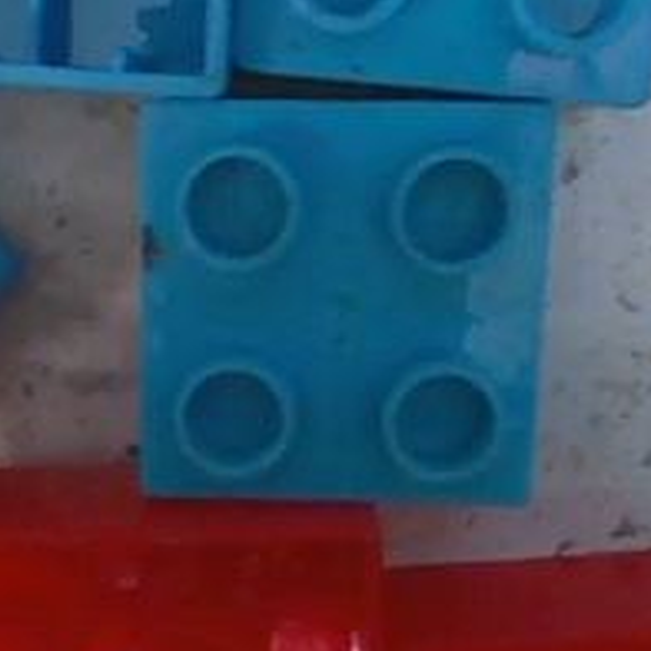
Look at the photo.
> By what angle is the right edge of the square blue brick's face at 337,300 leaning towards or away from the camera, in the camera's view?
1 deg away from the camera.
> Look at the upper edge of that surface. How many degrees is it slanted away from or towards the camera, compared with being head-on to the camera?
8 deg towards the camera.
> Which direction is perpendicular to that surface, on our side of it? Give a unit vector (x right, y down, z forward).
(0.02, 0.17, -0.99)
